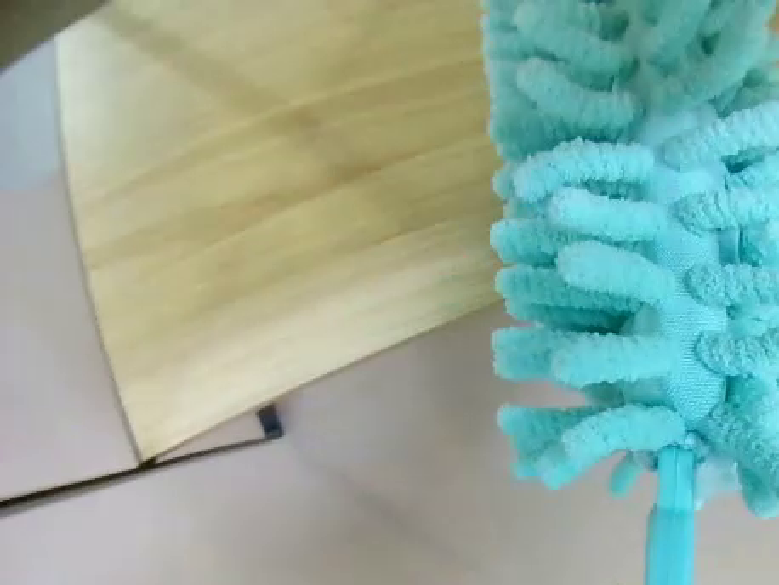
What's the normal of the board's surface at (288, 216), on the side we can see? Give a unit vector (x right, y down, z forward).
x=0.04, y=-0.07, z=-1.00

